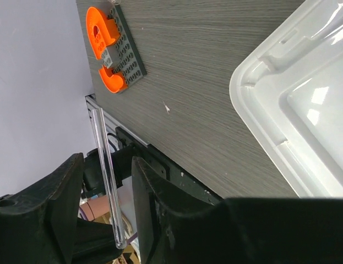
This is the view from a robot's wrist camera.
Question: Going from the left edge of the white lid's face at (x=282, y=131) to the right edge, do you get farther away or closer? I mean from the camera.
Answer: Closer.

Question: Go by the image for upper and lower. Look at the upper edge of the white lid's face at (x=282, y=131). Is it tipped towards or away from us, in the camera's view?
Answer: Towards us.

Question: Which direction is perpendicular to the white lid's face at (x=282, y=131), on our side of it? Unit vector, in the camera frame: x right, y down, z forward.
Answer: (-0.72, 0.34, -0.61)

